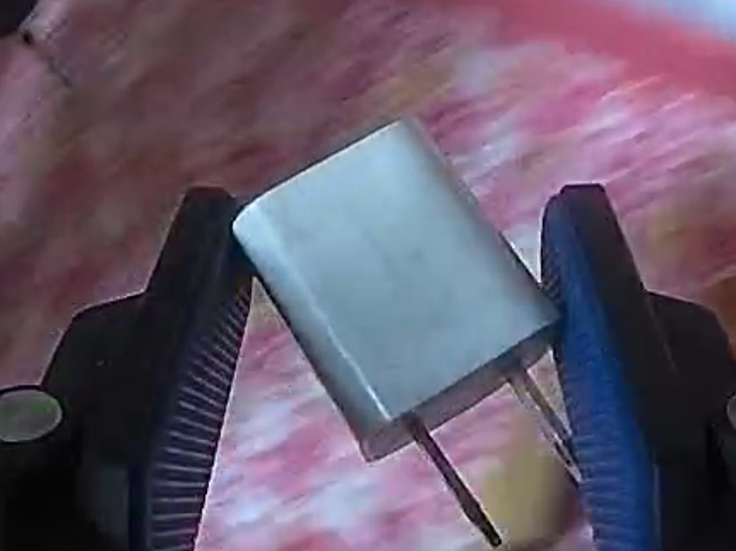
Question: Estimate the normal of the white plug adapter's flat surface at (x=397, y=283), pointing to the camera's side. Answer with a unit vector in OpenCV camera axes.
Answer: (-0.08, -0.30, -0.95)

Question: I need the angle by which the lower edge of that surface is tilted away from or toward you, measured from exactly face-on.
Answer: 17 deg toward me

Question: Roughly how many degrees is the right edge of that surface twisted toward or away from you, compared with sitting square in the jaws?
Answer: 3 deg toward me

